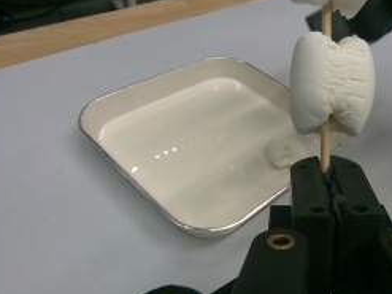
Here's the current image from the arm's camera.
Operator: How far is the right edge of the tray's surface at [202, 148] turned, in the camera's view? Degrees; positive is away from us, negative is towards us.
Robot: -3
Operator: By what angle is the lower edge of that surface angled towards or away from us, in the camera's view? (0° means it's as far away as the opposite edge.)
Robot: Towards us by 46°
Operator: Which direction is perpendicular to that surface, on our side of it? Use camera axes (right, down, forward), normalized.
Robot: (-0.05, -0.72, -0.69)
